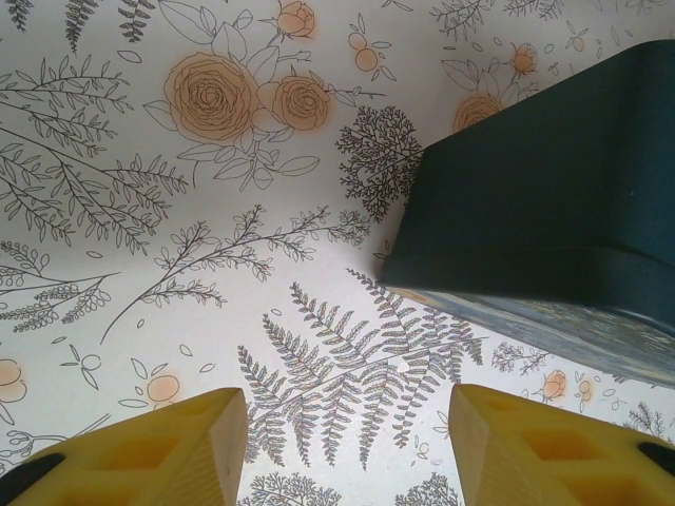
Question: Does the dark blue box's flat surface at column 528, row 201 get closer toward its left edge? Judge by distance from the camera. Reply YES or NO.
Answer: NO

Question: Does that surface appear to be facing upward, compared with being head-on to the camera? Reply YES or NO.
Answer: YES

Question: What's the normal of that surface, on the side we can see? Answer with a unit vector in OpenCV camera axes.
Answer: x=-0.88, y=-0.36, z=-0.30

